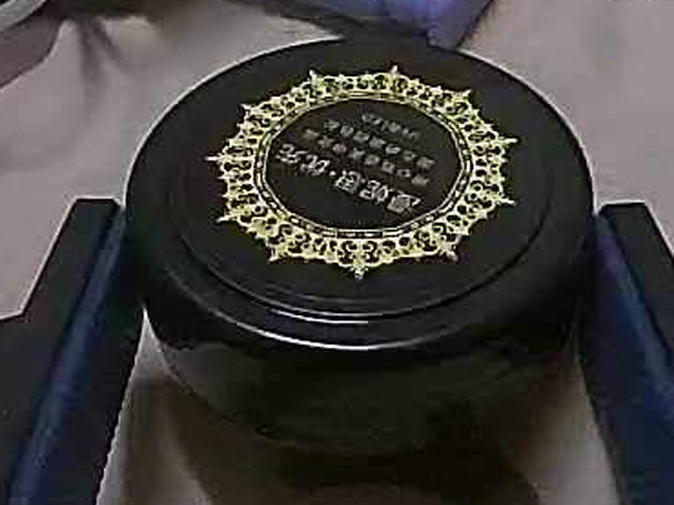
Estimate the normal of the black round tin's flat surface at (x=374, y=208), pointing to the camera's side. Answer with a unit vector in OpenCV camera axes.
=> x=-0.06, y=-0.61, z=-0.79
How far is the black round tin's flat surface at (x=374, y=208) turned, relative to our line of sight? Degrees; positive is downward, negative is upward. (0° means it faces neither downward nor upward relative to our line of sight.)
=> -40
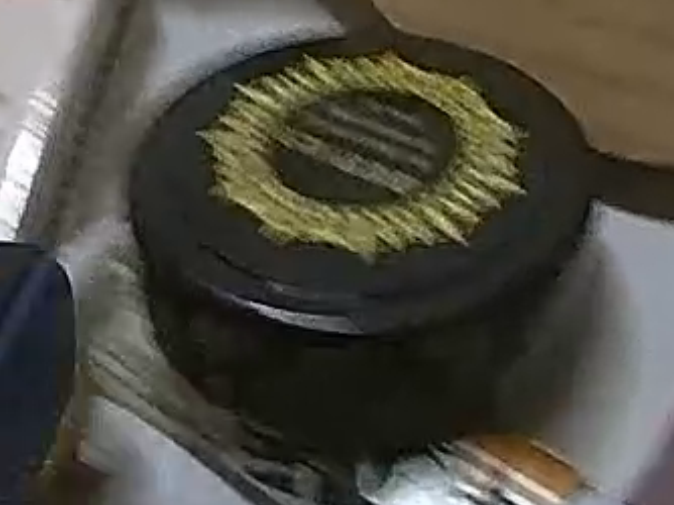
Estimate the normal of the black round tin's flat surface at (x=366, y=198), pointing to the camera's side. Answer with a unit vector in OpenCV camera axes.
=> x=-0.02, y=-0.71, z=-0.70
